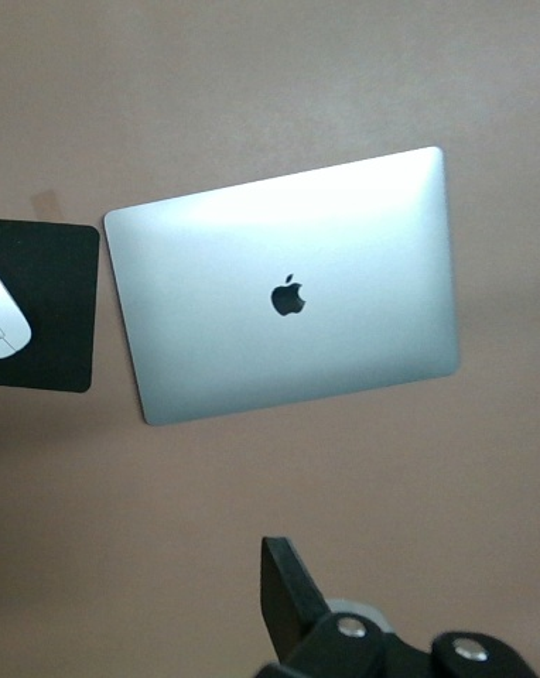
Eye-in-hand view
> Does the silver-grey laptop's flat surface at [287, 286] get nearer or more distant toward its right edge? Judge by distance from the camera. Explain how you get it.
Normal (right, down, forward): x=0.19, y=0.22, z=-0.96
Result: more distant
